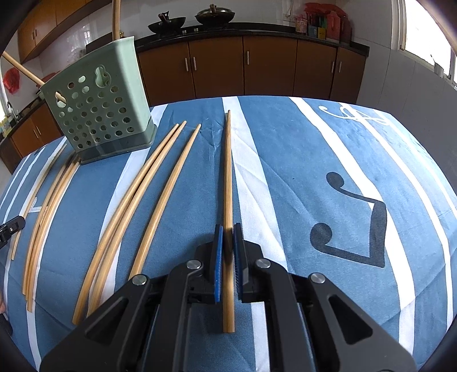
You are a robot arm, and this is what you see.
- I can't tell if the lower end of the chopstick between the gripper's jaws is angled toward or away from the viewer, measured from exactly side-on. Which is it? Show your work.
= Ends: lower (228, 332); upper (228, 110)
Axis, upper to lower (right, down, forward): (0.00, 0.77, -0.64)
Result: toward
